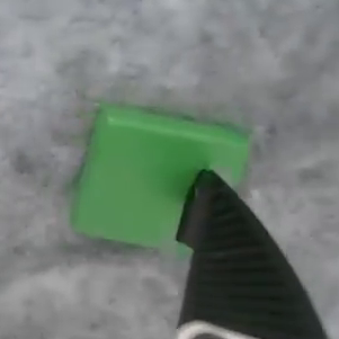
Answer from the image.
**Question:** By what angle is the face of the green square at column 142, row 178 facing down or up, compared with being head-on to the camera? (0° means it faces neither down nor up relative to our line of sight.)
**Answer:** 36° down

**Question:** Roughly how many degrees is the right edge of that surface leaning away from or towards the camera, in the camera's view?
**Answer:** 13° away from the camera

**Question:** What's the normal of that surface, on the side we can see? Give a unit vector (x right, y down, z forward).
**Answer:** (0.22, 0.57, -0.79)

